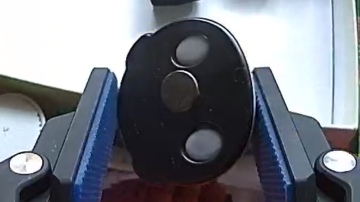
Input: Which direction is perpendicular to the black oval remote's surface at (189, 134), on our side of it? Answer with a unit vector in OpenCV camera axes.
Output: (-0.31, 0.02, -0.95)
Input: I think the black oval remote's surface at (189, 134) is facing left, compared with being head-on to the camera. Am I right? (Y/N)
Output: Y
